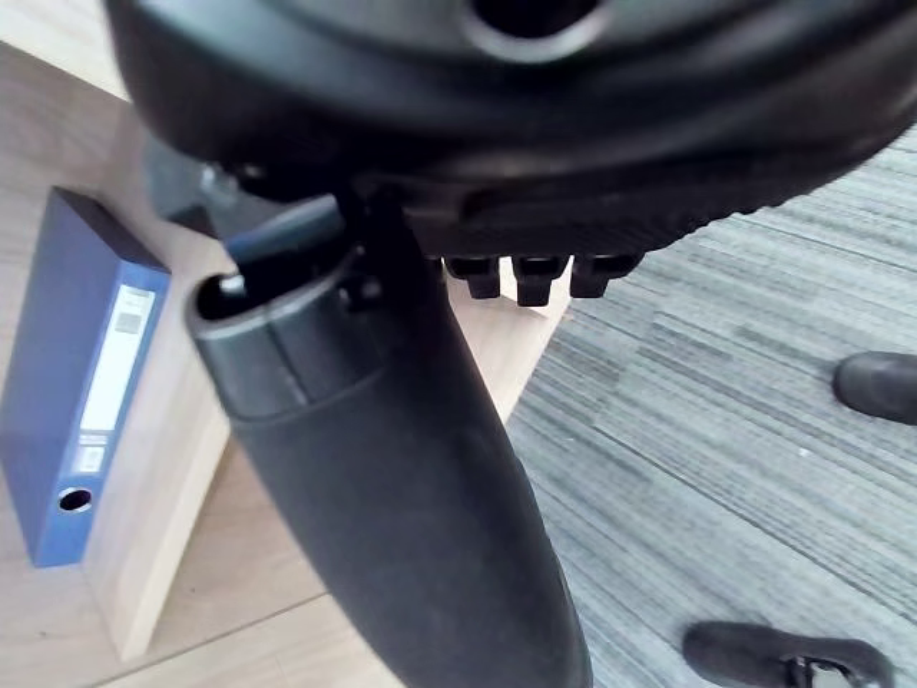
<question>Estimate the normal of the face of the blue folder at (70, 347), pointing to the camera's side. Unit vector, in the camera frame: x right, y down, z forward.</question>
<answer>(-0.52, -0.11, -0.85)</answer>
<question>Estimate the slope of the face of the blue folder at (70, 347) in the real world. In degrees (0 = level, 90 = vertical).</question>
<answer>2°</answer>
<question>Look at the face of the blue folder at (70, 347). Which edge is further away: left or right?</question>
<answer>Left</answer>
